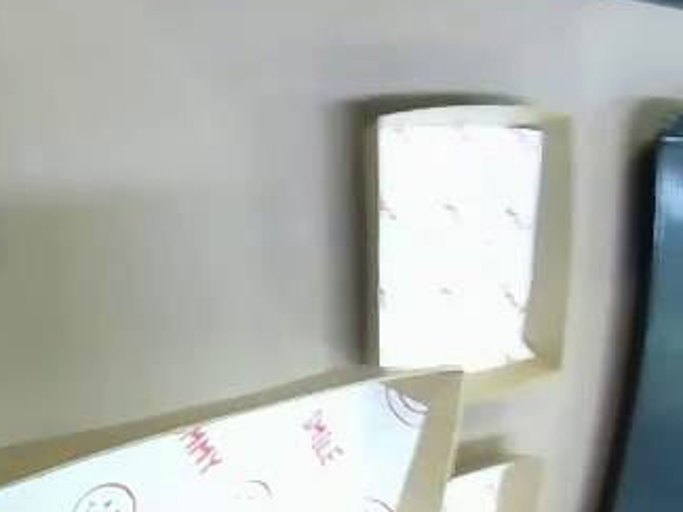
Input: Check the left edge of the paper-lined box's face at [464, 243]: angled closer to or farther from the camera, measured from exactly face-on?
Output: Closer to the camera
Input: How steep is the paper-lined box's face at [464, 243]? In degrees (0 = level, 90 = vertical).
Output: 1°
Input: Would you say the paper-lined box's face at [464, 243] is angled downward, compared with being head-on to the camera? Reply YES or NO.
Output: YES
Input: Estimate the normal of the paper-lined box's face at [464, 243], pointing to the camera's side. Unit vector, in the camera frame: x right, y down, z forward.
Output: (0.49, 0.19, -0.85)
